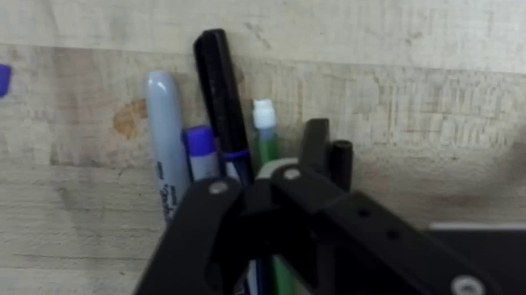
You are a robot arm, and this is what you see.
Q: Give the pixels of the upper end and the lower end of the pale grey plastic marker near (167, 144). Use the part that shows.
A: (158, 71) and (176, 220)
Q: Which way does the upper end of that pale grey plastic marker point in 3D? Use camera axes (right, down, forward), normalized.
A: x=-0.09, y=-0.96, z=-0.26
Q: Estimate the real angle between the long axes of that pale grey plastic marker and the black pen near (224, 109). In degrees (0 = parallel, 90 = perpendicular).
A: 8 degrees
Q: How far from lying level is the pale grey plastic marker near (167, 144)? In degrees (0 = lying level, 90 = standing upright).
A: 4 degrees
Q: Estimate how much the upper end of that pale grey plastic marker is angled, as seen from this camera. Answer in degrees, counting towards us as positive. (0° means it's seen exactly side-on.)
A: 14
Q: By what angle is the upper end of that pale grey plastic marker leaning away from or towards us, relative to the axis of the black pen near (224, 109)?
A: 0 degrees
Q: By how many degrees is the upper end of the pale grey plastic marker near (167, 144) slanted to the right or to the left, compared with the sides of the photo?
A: 7 degrees to the left
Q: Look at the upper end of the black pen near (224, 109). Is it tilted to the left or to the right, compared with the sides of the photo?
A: to the left
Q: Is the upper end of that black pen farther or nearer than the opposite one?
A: nearer
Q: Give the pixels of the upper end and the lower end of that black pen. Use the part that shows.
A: (205, 30) and (243, 186)
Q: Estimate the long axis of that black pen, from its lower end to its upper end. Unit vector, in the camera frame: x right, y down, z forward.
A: x=-0.22, y=-0.93, z=-0.29
